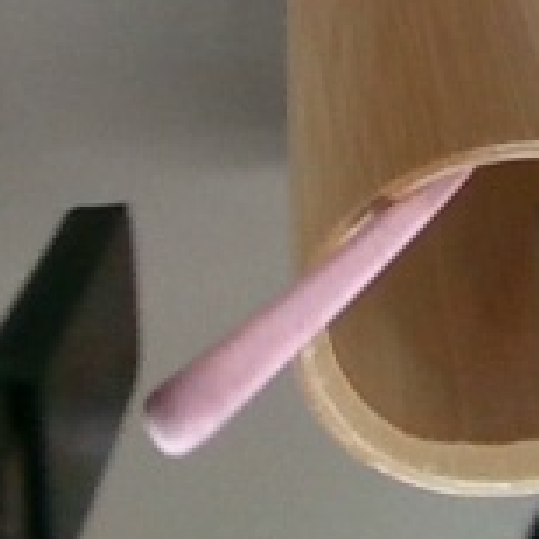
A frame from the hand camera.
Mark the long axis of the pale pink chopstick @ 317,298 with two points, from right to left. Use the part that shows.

466,164 and 155,442

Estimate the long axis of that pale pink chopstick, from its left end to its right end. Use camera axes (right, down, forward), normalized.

[0.63, -0.50, 0.59]

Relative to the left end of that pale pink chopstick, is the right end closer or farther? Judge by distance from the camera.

Farther.

